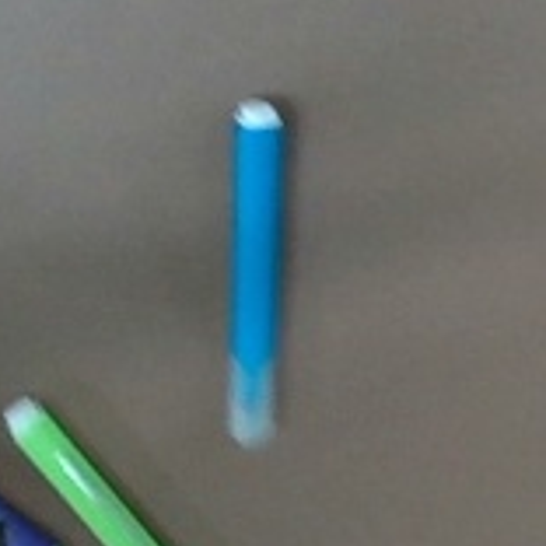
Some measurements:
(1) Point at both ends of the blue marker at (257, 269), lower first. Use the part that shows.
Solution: (253, 446) and (262, 99)
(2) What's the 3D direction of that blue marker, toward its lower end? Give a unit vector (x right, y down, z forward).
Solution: x=-0.02, y=0.88, z=0.48
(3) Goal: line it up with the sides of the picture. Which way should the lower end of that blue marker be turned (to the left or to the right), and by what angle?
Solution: Turn it 1° to the right.
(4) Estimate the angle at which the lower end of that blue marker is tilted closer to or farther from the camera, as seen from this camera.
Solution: 29° farther from the camera.
